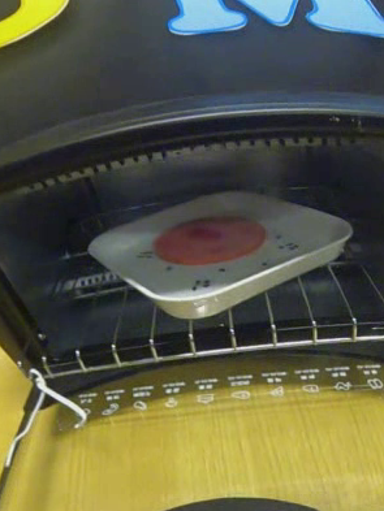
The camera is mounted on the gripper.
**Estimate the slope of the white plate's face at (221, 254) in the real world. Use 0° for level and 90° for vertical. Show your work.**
Normal (right, down, forward): x=-0.18, y=-0.83, z=-0.53
Up: x=-0.22, y=-0.88, z=-0.42
Result: 7°

